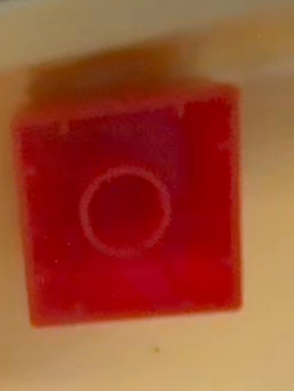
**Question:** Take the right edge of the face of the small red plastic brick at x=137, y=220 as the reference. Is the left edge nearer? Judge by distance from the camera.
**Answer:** yes

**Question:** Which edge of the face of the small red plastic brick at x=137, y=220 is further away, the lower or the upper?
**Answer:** lower

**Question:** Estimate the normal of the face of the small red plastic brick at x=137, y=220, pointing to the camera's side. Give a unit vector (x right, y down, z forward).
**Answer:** (0.19, 0.19, -0.96)

